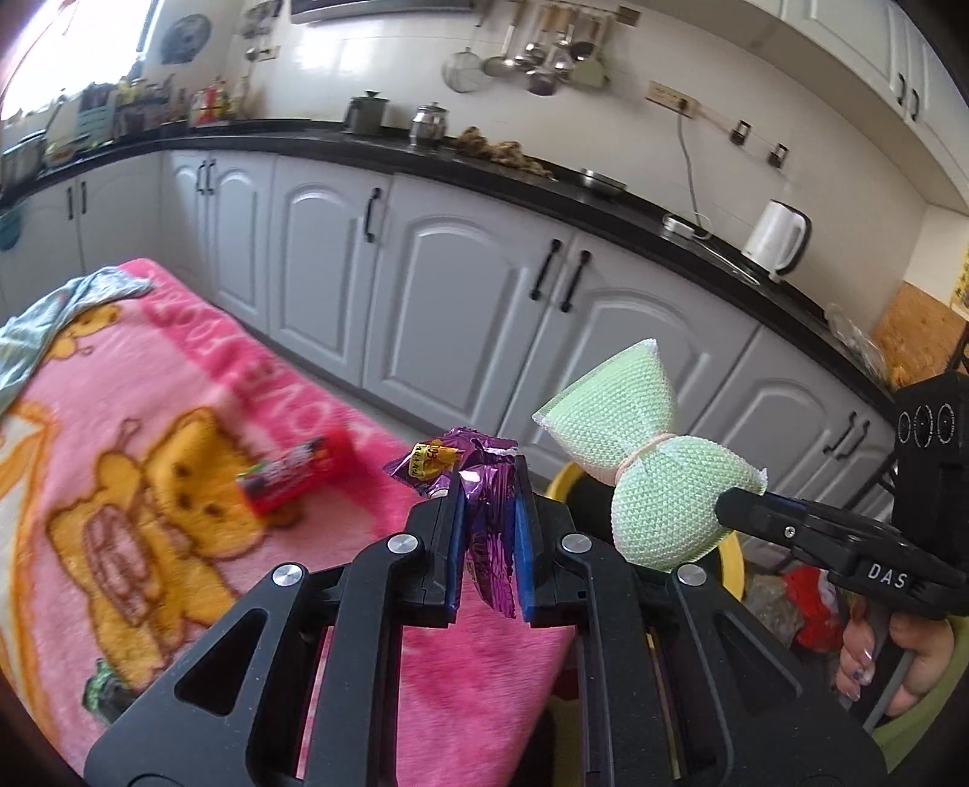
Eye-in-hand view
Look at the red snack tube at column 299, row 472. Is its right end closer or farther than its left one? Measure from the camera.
Farther
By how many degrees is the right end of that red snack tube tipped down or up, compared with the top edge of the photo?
Up by 28°
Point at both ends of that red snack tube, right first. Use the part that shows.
column 353, row 443 and column 245, row 500
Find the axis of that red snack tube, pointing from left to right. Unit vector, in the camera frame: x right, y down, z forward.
(0.63, -0.36, 0.69)
